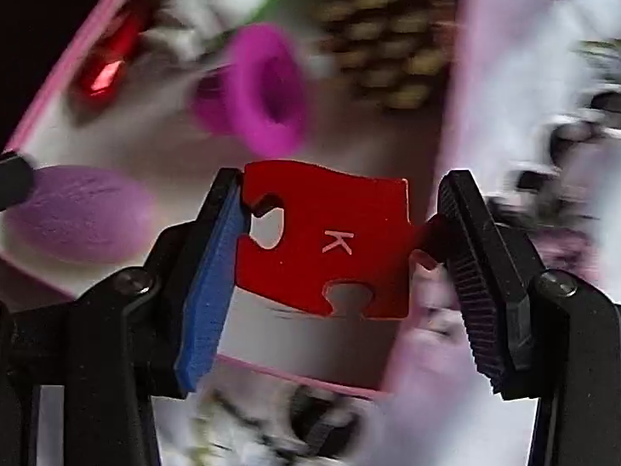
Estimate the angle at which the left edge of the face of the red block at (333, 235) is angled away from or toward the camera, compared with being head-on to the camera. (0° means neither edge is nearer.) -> away by 1°
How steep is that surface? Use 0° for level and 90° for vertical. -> 17°
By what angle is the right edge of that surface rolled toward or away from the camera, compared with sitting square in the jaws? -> 0°
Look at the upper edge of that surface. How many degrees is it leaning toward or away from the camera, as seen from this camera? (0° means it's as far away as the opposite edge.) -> away by 3°
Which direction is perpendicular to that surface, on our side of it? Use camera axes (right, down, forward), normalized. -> [-0.06, -0.07, -1.00]
